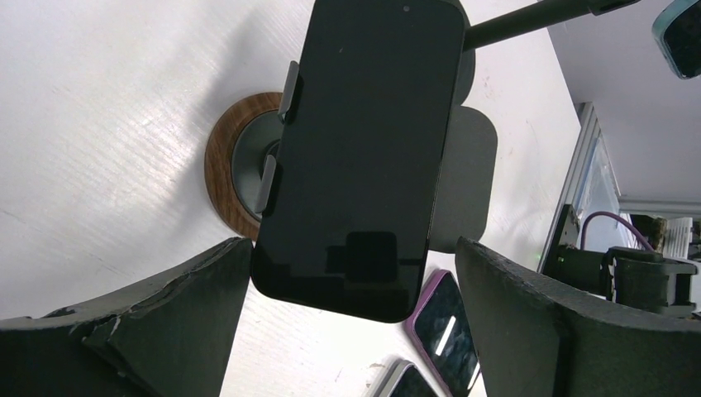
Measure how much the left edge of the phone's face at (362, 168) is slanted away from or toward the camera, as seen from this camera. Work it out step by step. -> Normal (right, down, forward): (-0.04, -0.14, -0.99)
Result: 1° away
